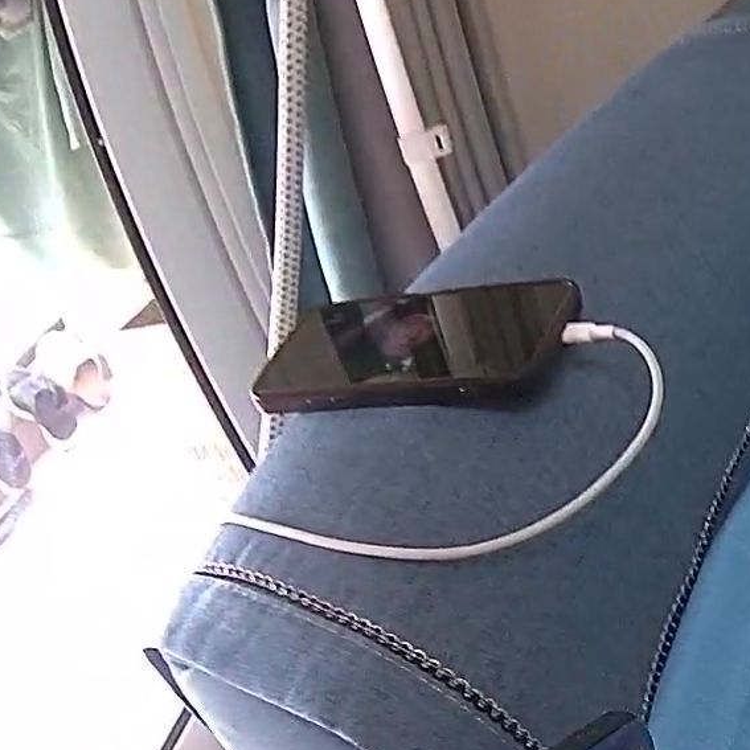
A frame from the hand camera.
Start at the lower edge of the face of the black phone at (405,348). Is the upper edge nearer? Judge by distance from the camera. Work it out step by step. Normal (right, down, forward): [-0.39, -0.78, -0.49]
Result: nope
